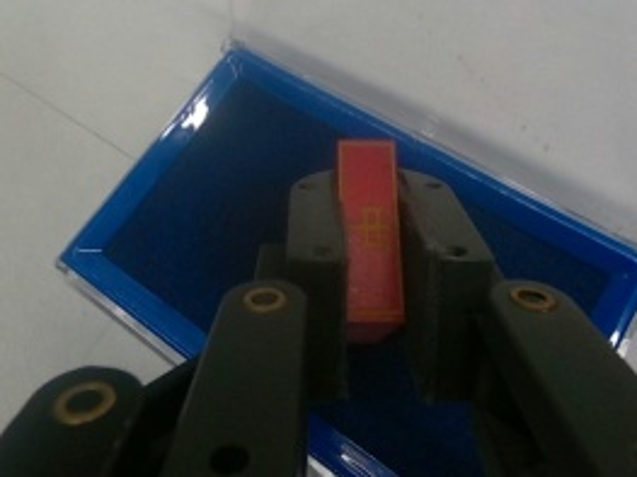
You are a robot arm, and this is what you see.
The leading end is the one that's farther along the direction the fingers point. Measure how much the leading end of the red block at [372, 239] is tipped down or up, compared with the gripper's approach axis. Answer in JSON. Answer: {"direction": "up", "degrees": 48}
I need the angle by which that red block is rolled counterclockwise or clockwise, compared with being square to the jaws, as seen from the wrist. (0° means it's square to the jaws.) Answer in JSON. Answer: {"direction": "counterclockwise", "degrees": 2}
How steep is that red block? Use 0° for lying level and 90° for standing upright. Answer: 2°.
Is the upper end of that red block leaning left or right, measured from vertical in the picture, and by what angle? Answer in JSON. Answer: {"direction": "left", "degrees": 4}
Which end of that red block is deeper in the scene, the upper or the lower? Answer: The upper end.
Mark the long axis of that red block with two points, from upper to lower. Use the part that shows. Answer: [365, 140] and [379, 342]
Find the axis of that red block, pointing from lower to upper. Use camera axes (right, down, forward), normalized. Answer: [-0.03, -0.95, 0.32]
